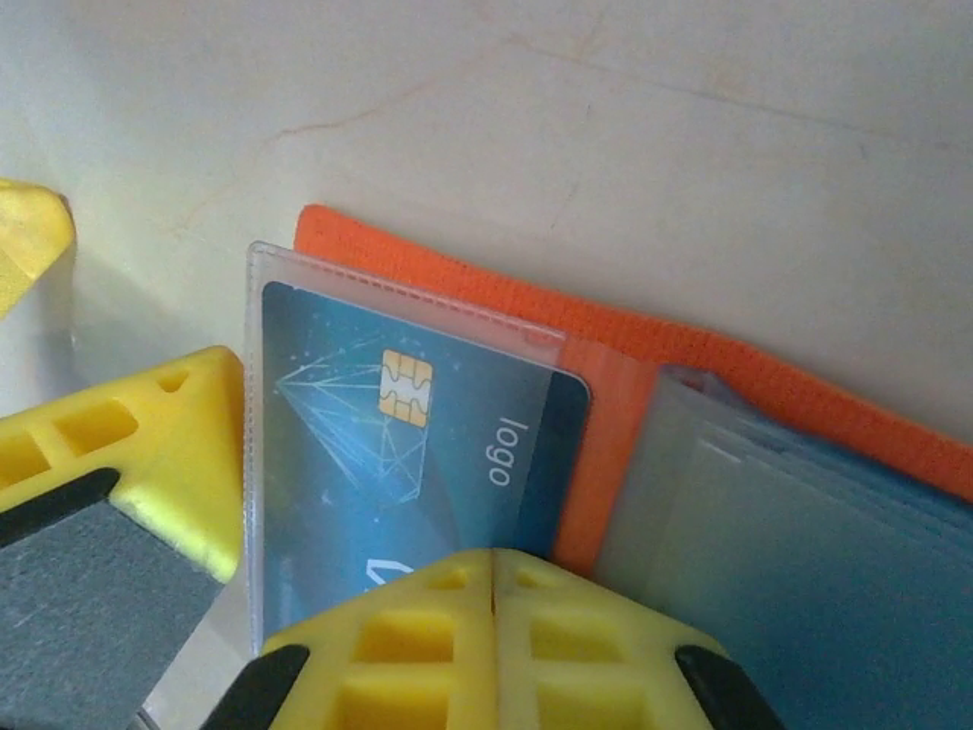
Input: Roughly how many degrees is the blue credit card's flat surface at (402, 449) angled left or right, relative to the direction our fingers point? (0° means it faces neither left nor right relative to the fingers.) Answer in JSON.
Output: {"direction": "left", "degrees": 25}
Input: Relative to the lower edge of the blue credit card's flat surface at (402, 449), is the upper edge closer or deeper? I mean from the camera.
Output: closer
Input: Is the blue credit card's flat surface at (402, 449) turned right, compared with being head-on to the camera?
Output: no
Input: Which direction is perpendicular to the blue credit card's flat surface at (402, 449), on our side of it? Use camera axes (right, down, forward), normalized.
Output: [-0.42, 0.27, -0.87]
